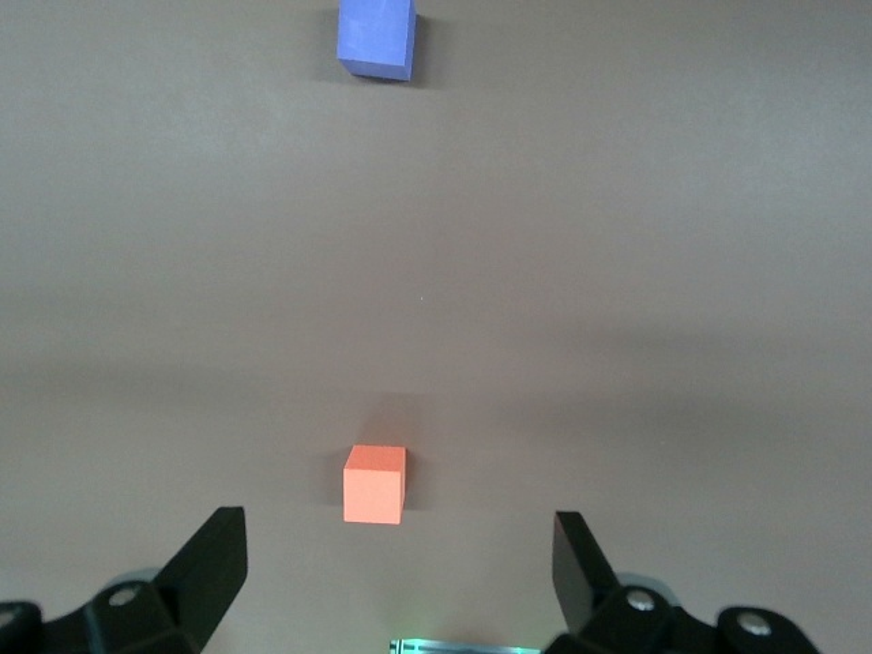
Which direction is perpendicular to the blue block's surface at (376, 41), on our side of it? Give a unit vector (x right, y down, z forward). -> x=-0.02, y=0.34, z=-0.94
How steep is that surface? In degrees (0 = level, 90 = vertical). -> 6 degrees.
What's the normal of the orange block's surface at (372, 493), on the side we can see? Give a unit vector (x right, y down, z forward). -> x=-0.04, y=0.23, z=-0.97
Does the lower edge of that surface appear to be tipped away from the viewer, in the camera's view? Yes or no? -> Yes.
